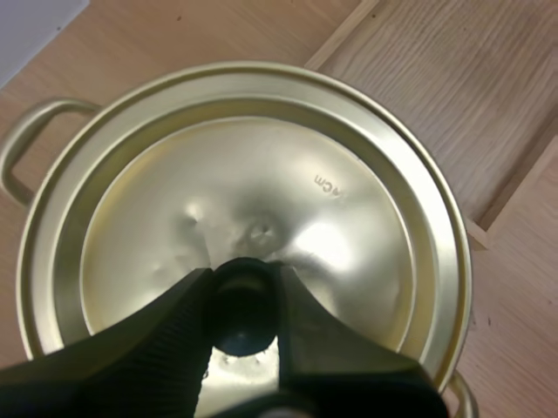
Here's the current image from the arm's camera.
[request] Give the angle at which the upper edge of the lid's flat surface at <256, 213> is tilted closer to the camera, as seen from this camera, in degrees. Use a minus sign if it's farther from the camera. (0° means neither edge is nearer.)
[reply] 3
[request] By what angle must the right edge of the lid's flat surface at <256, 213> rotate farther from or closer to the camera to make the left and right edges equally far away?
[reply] turn it 4 degrees farther from the camera
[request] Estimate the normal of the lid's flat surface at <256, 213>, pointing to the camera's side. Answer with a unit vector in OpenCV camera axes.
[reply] [0.00, 0.04, -1.00]
